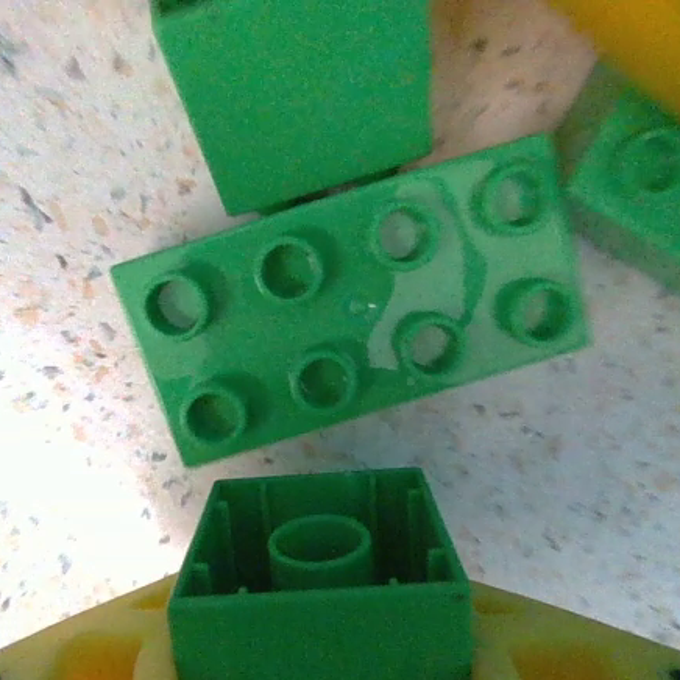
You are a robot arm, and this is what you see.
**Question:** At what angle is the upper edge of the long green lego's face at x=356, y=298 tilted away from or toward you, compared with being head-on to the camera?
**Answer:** 5 deg toward me

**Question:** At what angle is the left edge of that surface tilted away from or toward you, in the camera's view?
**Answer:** 6 deg toward me

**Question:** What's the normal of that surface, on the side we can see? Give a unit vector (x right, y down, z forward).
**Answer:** [0.09, 0.14, -0.99]

